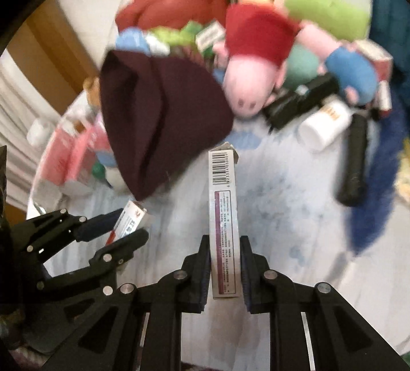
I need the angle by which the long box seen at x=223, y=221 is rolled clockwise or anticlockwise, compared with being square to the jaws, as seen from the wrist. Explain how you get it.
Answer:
Ends: upper x=220, y=143; lower x=227, y=298
Axis, lower to upper (right, down, forward): (-0.01, -0.92, 0.38)
Fingers: (0.11, -0.21, 0.97)
Result: 3° anticlockwise
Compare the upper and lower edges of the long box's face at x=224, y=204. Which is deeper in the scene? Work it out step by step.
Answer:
Normal (right, down, forward): (-0.19, -0.36, -0.91)
Result: Upper
